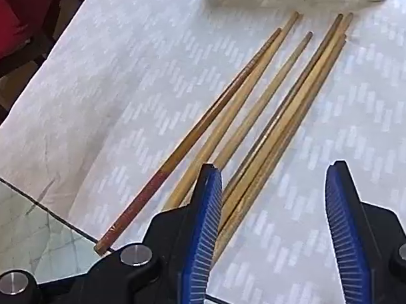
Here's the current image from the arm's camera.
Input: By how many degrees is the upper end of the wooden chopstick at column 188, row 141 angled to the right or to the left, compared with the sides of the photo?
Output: Right by 39°.
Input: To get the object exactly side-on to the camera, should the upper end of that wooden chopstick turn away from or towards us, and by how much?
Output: Turn it towards us by 6°.
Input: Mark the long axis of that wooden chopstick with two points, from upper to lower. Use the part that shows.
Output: column 282, row 29 and column 98, row 253
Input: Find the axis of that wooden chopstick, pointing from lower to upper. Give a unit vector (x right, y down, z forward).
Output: x=0.63, y=-0.77, z=0.09
